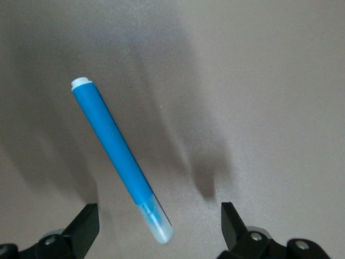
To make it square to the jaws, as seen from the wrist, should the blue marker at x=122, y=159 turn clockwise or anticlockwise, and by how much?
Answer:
turn it 26 degrees clockwise
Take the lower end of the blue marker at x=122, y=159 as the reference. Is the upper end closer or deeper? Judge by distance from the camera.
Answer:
closer
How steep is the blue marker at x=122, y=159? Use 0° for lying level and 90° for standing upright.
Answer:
0 degrees
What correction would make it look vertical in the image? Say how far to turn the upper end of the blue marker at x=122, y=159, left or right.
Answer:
turn it 29 degrees right
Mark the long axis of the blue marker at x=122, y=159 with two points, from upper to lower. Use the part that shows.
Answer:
x=78, y=78 and x=167, y=241
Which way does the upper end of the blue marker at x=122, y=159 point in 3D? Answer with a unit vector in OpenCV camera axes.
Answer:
x=-0.44, y=-0.89, z=-0.13
